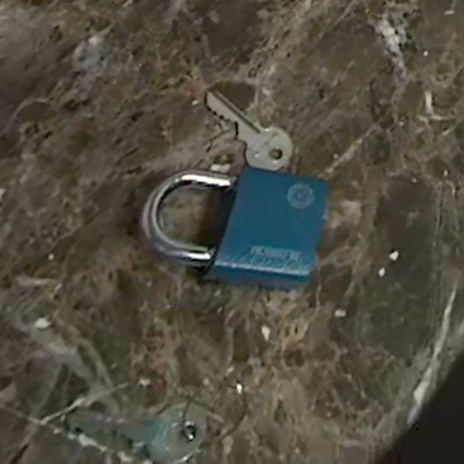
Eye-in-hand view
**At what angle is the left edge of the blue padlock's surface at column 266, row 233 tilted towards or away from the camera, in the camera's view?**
towards the camera by 20°

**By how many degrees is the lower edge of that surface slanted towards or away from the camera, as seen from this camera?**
towards the camera by 24°

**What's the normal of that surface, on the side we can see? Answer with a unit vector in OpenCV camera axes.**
[0.29, -0.38, -0.88]

